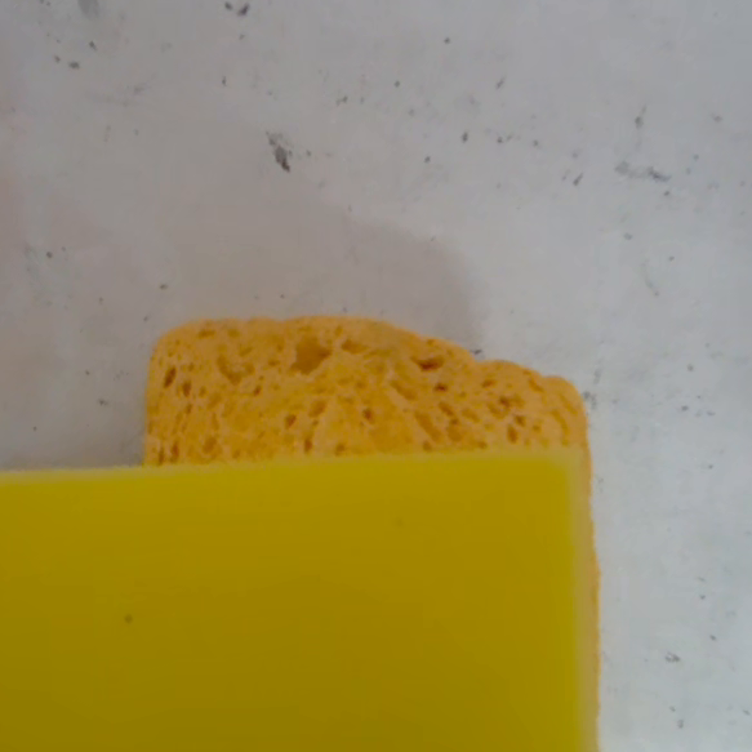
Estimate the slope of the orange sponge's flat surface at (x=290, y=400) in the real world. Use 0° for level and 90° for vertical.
7°.

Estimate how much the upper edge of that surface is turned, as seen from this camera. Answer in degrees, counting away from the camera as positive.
11

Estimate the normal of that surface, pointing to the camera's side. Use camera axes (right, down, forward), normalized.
[0.19, -0.22, -0.96]

